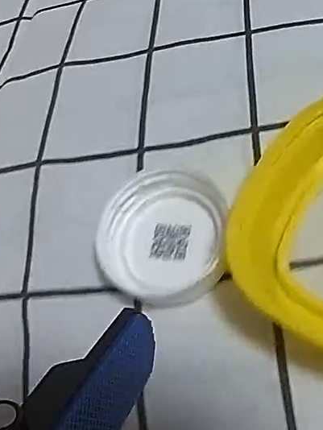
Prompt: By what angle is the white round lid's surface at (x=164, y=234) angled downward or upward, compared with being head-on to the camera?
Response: 24 degrees up

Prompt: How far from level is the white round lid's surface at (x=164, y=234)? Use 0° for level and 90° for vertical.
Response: 3 degrees

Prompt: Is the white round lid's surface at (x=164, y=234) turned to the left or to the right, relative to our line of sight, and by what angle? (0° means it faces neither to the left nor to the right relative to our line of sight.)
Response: 19 degrees left

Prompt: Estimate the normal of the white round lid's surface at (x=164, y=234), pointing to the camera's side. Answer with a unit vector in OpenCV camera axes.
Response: x=-0.30, y=-0.42, z=-0.85

